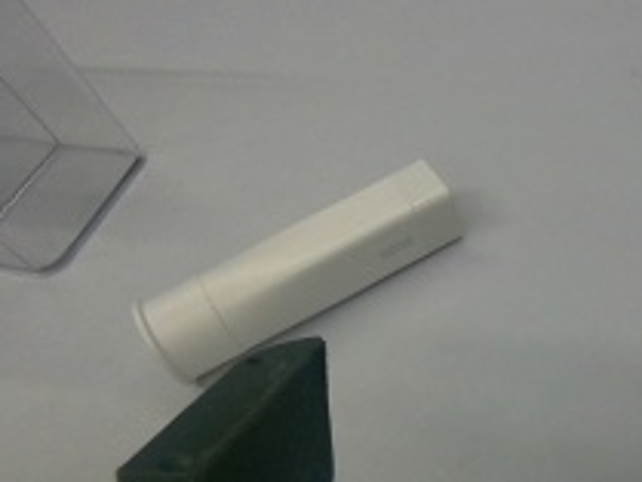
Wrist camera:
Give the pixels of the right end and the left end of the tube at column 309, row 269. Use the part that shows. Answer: column 450, row 192 and column 155, row 353
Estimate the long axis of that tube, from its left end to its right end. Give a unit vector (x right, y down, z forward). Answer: x=0.87, y=-0.49, z=0.05
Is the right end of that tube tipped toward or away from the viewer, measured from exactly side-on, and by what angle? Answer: Away from the viewer by 1°.
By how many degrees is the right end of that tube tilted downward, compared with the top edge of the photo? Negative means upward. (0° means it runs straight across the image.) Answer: -29
